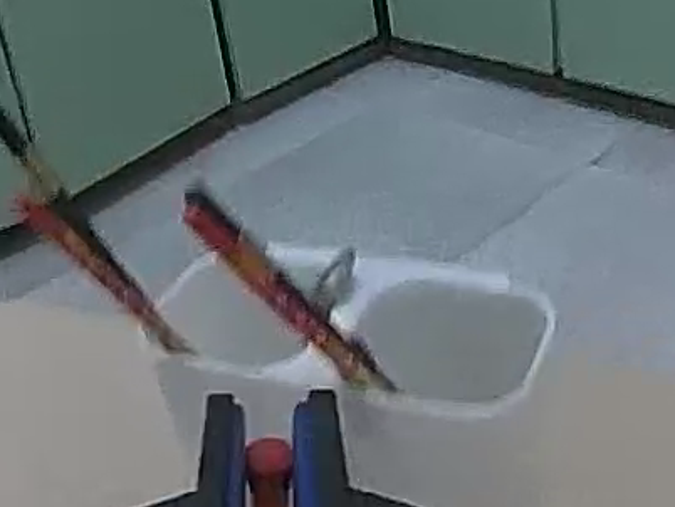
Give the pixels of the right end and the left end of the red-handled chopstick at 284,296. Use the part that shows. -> 387,396 and 181,196
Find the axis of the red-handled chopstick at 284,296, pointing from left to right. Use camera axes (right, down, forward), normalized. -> x=0.51, y=0.55, z=0.66
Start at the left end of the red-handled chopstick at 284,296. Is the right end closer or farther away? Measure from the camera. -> Farther away
